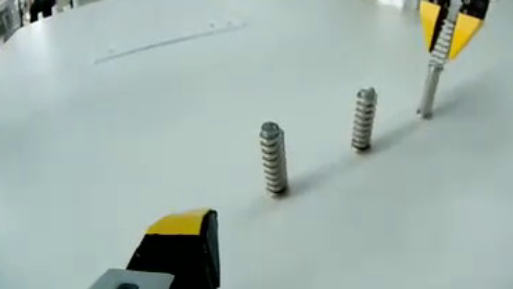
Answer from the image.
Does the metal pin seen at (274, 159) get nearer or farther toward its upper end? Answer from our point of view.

Nearer.

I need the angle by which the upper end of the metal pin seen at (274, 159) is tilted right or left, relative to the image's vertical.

Left by 7 degrees.

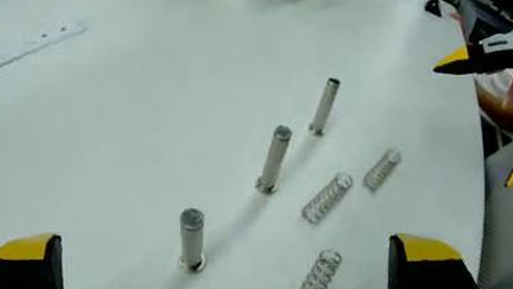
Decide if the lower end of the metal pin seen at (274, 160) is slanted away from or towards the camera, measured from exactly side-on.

Away.

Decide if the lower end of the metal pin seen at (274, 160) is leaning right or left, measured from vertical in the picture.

Left.

